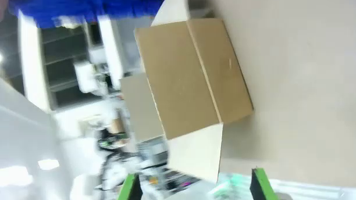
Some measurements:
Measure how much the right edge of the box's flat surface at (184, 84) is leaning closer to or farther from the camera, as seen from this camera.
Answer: farther by 12 deg
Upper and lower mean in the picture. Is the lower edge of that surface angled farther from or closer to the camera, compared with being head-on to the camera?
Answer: closer
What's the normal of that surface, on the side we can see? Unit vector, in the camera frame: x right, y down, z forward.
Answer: [0.18, -0.12, -0.98]
